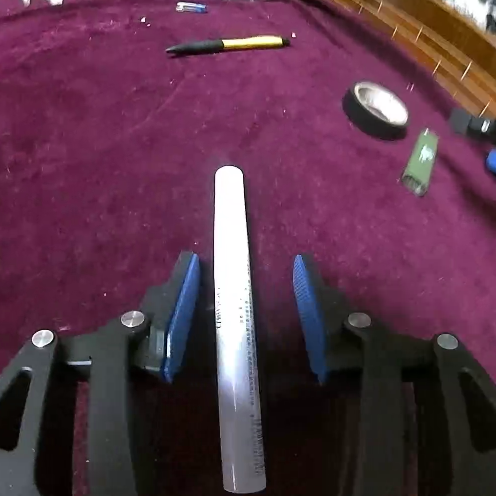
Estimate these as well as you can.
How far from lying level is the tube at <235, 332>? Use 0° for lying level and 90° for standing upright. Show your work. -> Ends: lower <244, 493>; upper <229, 165>
Axis, upper to lower (right, down, forward): (0.06, 0.84, -0.54)
Up: (0.22, -0.45, -0.86)
Result: 6°
